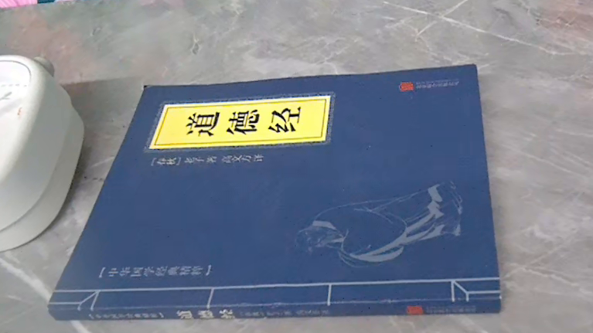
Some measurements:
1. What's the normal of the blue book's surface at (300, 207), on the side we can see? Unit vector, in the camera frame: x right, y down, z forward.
x=-0.25, y=-0.68, z=-0.69
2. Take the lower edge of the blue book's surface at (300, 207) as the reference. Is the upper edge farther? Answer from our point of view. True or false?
true
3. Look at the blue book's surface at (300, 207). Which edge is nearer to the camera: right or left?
the right edge
